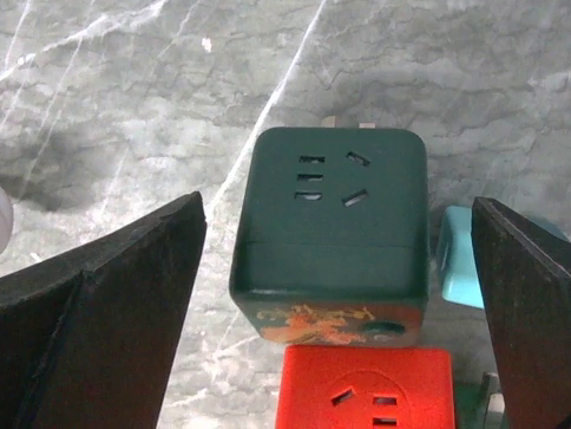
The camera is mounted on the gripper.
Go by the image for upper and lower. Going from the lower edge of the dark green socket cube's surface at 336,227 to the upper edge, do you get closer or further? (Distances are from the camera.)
Further
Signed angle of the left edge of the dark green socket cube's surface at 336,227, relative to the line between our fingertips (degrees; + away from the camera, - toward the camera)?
2
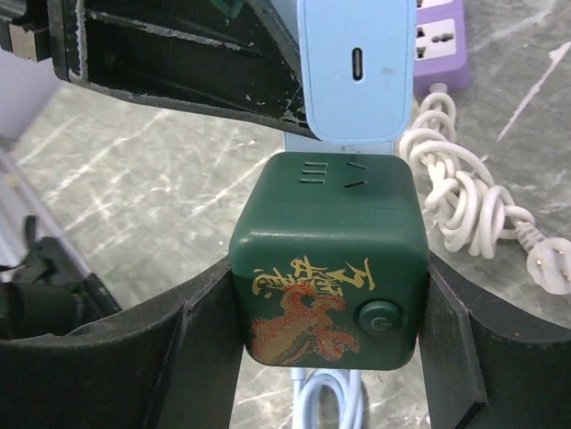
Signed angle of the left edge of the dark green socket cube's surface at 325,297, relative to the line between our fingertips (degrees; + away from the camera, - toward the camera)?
2
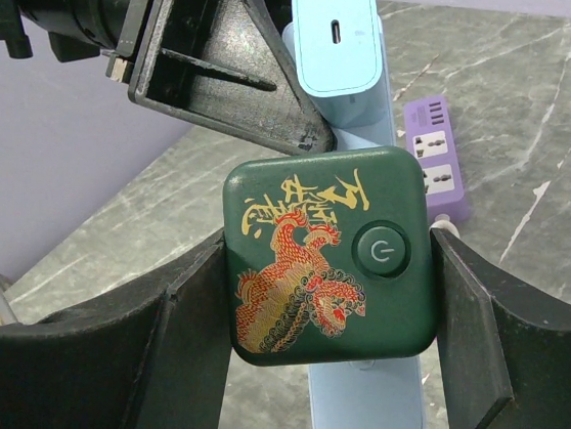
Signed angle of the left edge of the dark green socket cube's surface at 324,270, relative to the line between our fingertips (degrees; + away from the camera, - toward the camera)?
2
